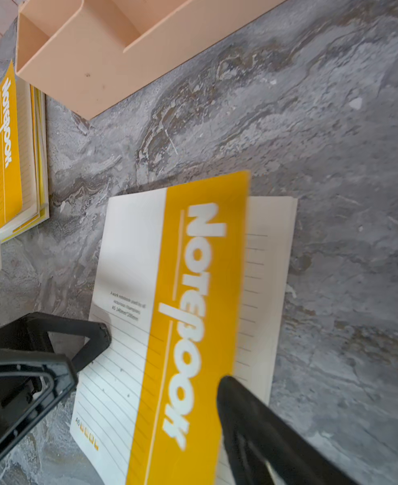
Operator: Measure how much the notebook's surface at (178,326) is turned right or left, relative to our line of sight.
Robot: left by 26 degrees
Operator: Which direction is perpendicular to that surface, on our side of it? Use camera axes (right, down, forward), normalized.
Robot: (-0.38, -0.16, -0.91)
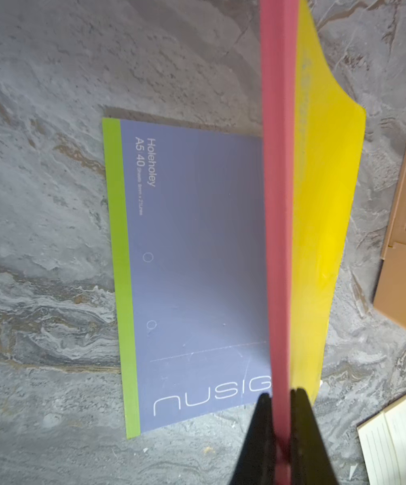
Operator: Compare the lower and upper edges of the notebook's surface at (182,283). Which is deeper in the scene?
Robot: lower
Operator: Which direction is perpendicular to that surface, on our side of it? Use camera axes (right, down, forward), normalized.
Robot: (0.12, 0.17, -0.98)
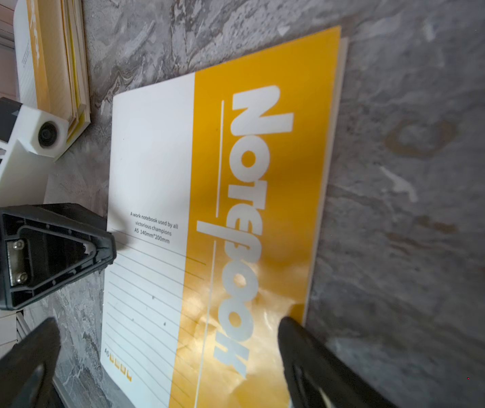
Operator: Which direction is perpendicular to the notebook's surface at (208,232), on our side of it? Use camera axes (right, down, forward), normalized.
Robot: (-0.50, 0.03, -0.87)
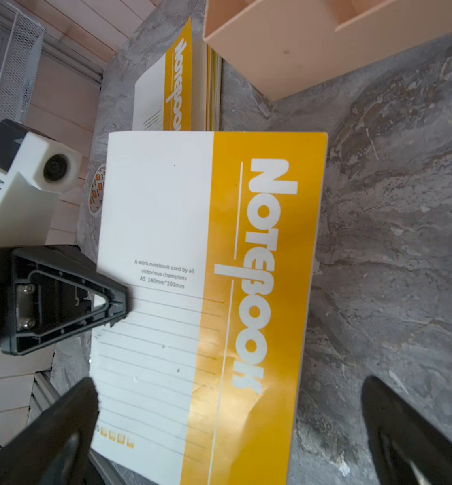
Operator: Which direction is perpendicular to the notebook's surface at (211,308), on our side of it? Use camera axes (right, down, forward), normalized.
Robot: (-0.38, 0.00, -0.92)
